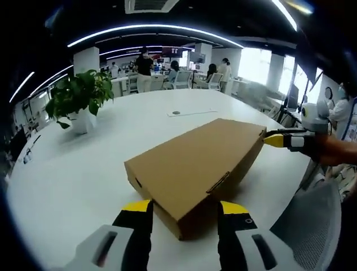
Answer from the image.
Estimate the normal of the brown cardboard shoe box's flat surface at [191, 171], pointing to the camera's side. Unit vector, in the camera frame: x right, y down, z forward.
[-0.09, -0.90, -0.43]

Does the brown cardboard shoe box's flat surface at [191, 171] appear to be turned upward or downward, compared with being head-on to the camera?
Up

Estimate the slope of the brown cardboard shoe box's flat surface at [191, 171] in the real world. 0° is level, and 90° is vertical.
10°

